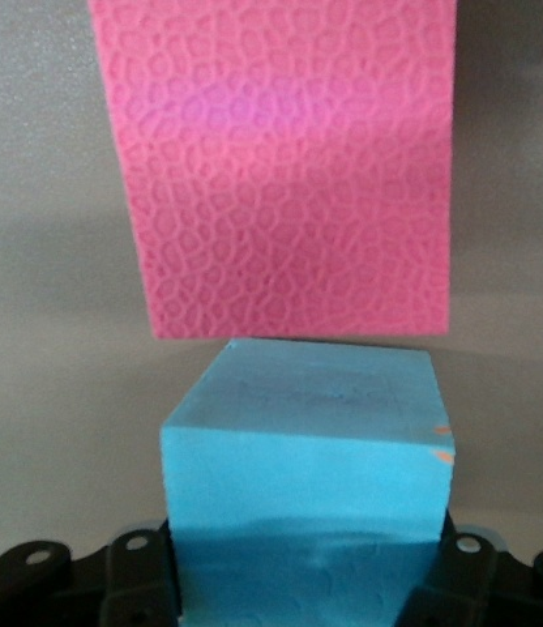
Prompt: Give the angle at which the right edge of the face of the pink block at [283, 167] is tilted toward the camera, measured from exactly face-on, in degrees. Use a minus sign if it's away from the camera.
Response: 9

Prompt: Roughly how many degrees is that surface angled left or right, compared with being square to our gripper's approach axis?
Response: 2 degrees left

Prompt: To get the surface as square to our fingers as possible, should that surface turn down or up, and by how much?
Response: turn it 14 degrees up

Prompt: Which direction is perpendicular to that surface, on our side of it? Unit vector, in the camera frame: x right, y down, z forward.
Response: x=-0.17, y=0.32, z=-0.93

